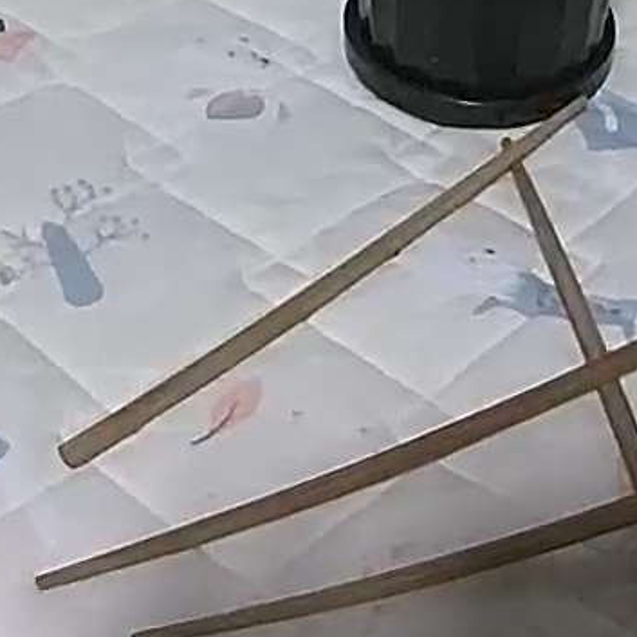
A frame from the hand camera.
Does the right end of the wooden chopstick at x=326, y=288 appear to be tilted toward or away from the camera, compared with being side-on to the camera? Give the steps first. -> Ends: right x=581, y=101; left x=62, y=461
Axis, left to right (right, down, forward): [0.75, -0.53, 0.40]
Result: Away from the camera.
